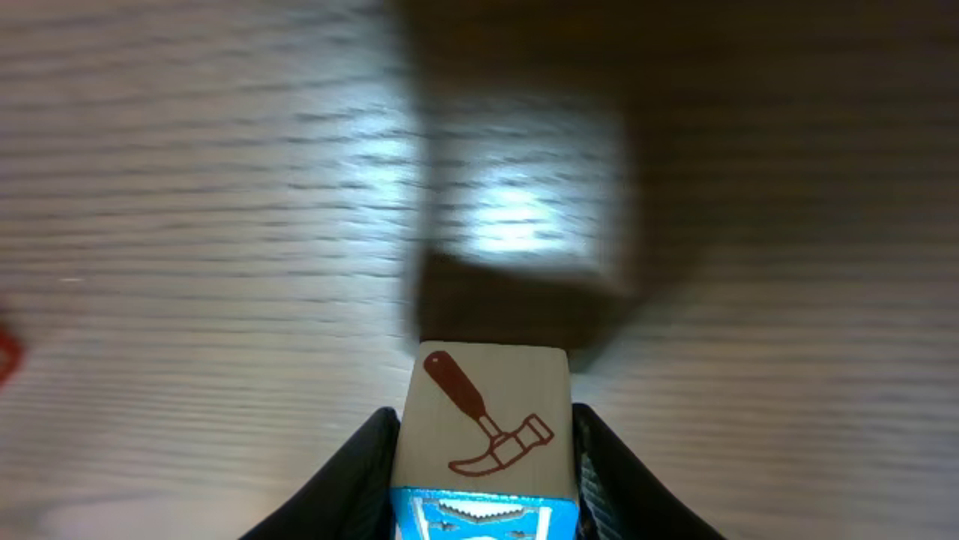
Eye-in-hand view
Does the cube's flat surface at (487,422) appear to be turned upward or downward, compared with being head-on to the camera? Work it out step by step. Normal (right, down, forward): (0.00, -0.72, -0.70)
Result: Up
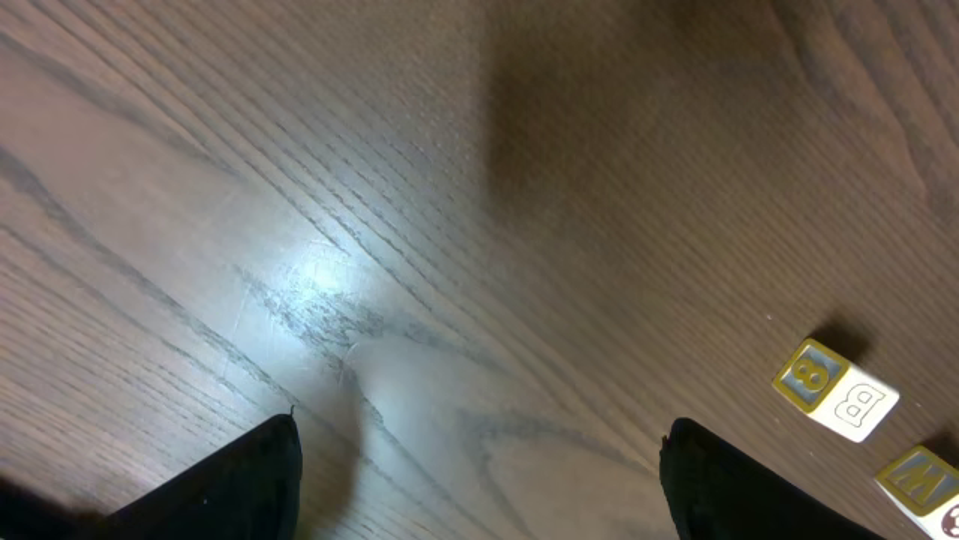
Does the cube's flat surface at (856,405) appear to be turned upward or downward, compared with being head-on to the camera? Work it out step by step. Normal (right, down, forward): (0.00, 0.25, -0.97)
Result: Down
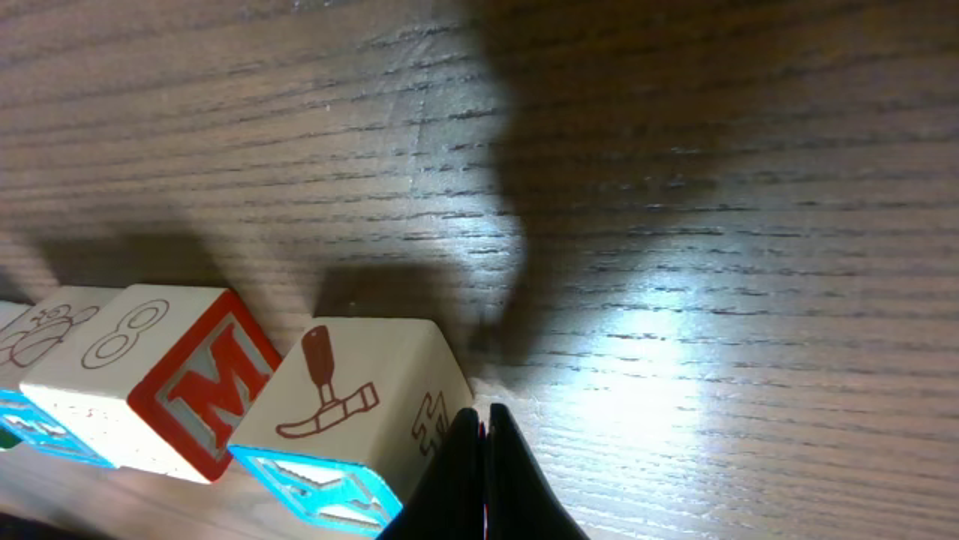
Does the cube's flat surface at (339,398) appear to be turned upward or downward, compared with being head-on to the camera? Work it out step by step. Normal (right, down, forward): (-0.17, -0.74, -0.65)
Result: Up
